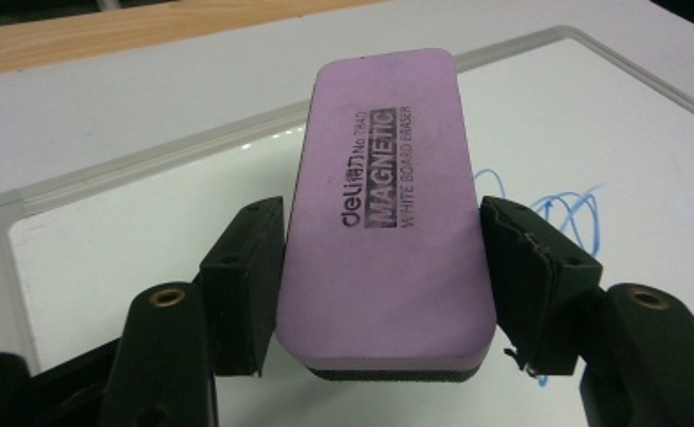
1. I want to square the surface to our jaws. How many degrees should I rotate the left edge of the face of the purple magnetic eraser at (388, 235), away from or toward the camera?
Turn it toward the camera by 6 deg
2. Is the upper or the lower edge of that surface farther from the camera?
Upper
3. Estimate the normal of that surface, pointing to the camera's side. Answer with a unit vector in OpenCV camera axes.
(-0.09, -0.52, -0.85)
